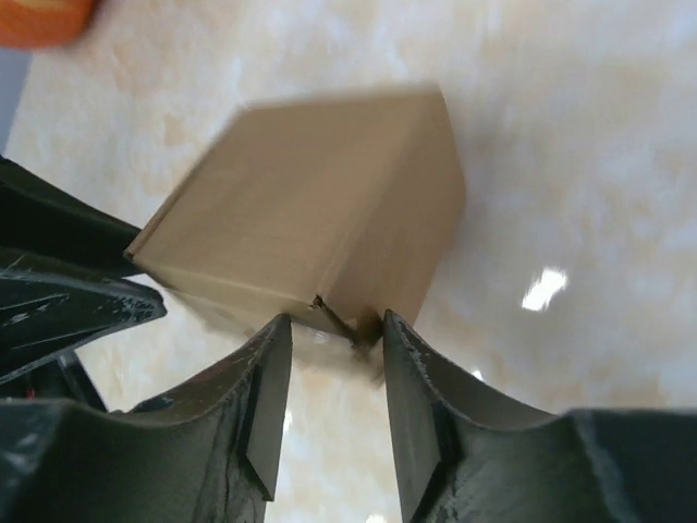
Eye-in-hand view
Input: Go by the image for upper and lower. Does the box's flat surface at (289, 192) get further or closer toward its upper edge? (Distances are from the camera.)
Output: Further.
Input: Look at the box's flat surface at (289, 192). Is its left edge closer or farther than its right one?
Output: Farther.
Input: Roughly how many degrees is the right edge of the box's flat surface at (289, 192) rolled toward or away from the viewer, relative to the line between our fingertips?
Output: Toward the viewer by 26°.
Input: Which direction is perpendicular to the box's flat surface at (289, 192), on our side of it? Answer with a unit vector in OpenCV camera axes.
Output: (-0.42, -0.54, -0.73)
